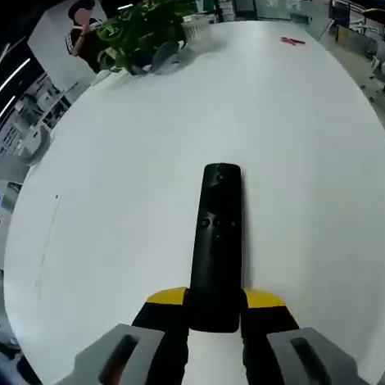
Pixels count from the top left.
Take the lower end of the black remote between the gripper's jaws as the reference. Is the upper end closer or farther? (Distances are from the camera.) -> Farther.
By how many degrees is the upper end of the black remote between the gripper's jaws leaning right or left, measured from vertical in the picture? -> 5° right.
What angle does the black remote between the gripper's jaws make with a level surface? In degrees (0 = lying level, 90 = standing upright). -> 6°.
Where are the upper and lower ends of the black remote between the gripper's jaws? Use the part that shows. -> (224, 163) and (211, 332)
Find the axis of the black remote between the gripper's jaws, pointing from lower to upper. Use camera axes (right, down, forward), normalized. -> x=0.15, y=-0.84, z=0.52
